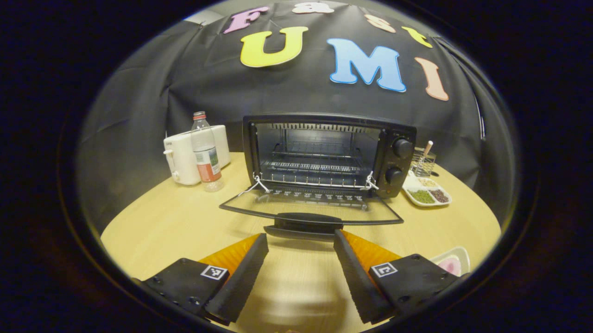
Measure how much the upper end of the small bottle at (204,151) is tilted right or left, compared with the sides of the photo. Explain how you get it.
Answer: Ends: upper (200,111); lower (215,191)
Result: left by 10°
